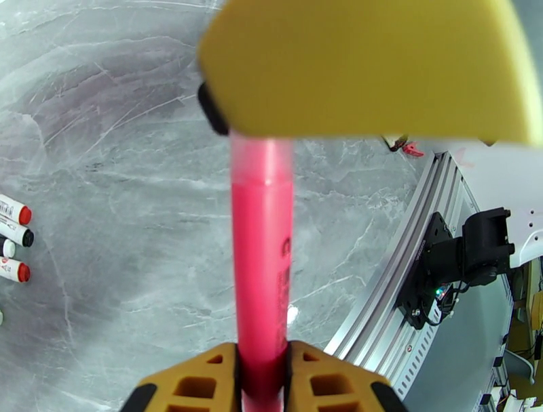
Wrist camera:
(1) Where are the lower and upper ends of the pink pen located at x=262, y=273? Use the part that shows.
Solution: x=262, y=411 and x=263, y=131
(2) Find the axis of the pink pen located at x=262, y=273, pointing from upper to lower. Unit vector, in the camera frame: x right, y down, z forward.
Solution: [-0.01, 0.97, 0.22]
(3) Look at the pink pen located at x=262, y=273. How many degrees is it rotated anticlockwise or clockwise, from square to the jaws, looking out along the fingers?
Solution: 0 deg
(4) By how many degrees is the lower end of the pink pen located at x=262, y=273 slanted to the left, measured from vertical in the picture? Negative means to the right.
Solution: 0
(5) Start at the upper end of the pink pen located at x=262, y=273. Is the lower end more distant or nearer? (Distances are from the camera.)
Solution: More distant
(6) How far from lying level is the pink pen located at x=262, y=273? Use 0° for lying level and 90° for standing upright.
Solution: 29 deg
